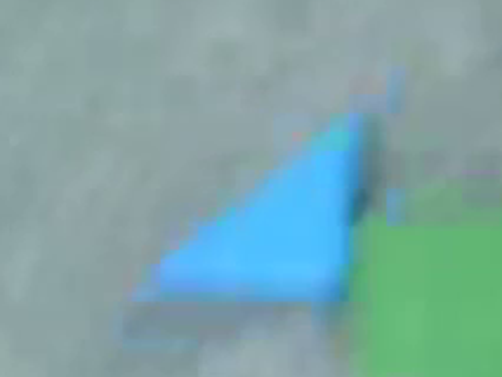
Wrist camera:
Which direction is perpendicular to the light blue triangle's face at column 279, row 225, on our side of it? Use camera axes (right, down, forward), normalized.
x=-0.21, y=-0.45, z=-0.87
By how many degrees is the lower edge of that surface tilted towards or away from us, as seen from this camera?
Towards by 25°.
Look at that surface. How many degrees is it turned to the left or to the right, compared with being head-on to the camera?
Left by 12°.
